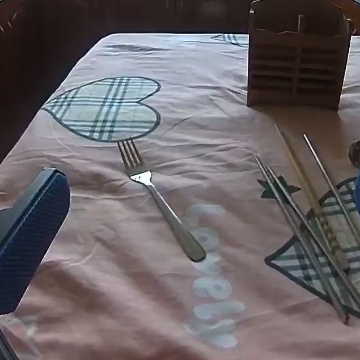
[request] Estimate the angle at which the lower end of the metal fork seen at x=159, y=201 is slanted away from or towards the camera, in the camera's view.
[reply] 43 degrees towards
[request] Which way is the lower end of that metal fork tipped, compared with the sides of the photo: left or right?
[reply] Right
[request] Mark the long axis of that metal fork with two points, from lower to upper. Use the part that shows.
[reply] x=202, y=260 and x=120, y=140
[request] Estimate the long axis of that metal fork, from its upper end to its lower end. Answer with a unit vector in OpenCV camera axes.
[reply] x=0.46, y=0.59, z=-0.66
